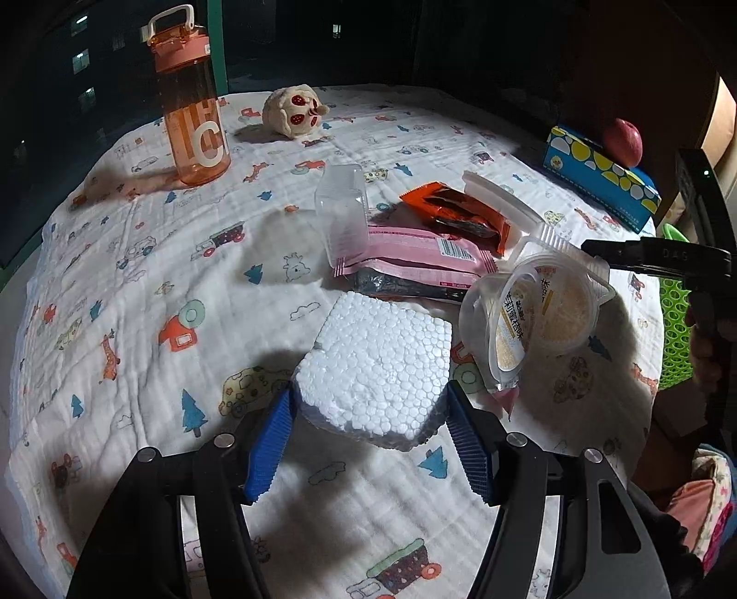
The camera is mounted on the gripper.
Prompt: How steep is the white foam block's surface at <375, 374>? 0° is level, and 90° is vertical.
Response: 4 degrees

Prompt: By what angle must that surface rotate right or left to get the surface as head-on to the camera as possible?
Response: Turn it 7 degrees left

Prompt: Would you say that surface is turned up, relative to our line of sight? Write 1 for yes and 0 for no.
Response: 1

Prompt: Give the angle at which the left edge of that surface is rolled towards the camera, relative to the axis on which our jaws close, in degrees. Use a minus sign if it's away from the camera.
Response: 4

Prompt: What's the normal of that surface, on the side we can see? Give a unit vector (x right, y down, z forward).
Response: (0.09, -0.64, -0.76)

